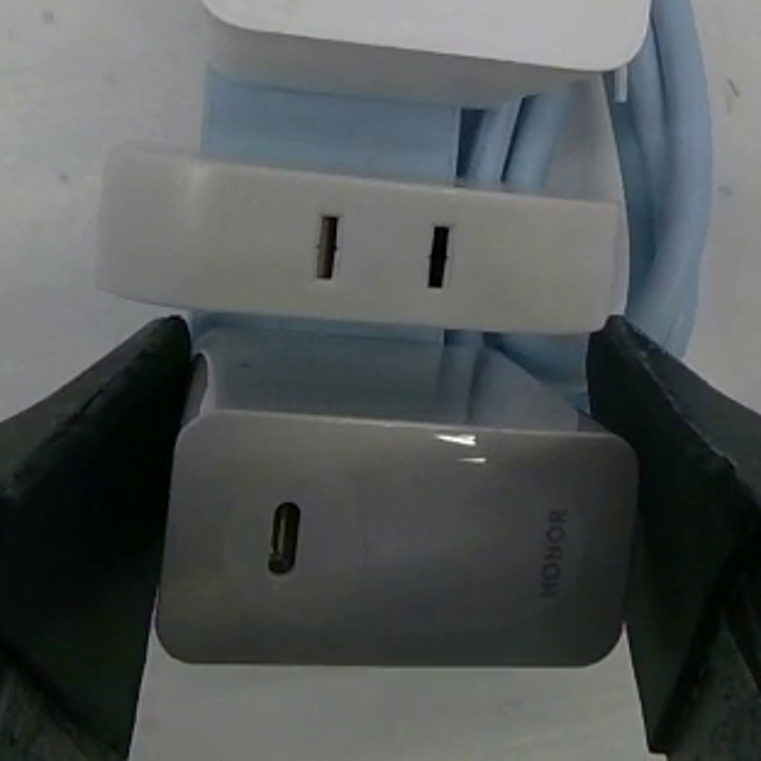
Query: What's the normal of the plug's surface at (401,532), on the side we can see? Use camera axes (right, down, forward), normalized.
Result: x=0.09, y=0.18, z=-0.98
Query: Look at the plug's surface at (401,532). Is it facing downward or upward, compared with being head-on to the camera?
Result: Downward
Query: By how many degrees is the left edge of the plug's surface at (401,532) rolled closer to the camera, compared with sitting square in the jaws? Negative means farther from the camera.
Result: 9
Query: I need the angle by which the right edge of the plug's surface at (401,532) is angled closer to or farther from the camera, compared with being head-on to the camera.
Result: Farther from the camera by 7 deg
